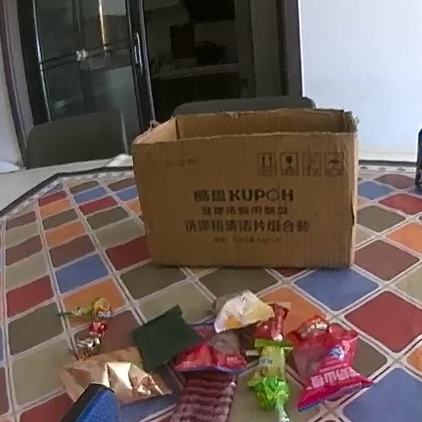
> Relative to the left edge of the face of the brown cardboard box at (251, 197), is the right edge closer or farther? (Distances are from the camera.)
Closer
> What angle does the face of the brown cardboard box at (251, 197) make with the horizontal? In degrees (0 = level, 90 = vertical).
88 deg
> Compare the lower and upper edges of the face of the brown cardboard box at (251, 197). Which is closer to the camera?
The upper edge
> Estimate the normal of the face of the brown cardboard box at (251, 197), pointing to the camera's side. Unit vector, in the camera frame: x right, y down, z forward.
x=-0.26, y=0.43, z=-0.86
